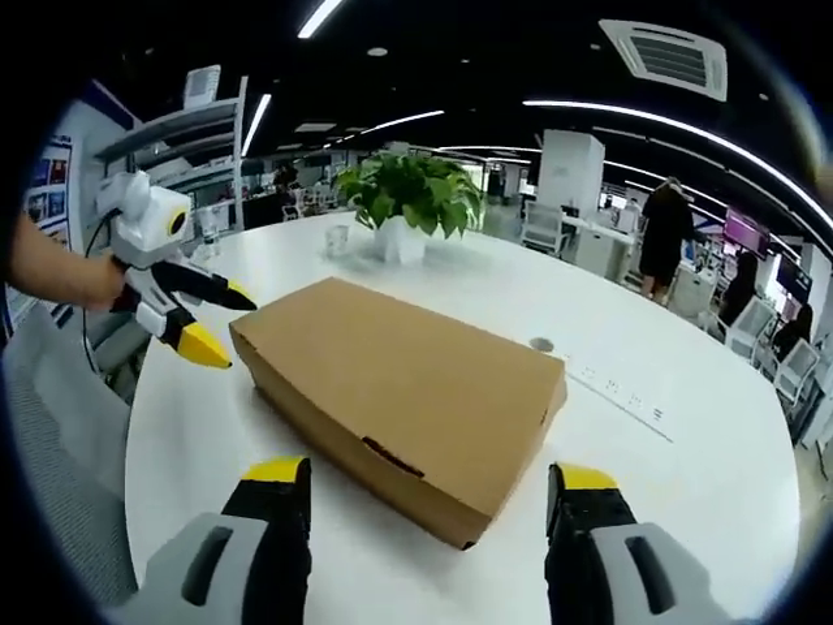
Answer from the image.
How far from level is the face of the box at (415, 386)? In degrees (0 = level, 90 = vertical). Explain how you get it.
Normal (right, down, forward): x=0.04, y=-0.89, z=-0.46
Up: x=0.04, y=-0.89, z=-0.46
Result: 0°

